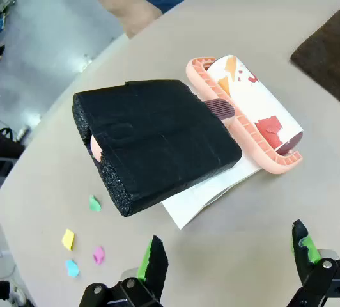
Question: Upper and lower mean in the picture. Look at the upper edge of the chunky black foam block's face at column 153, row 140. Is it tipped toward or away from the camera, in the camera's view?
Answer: away

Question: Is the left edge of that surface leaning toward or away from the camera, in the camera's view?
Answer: toward

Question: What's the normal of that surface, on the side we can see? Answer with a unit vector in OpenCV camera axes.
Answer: (0.30, -0.56, -0.77)

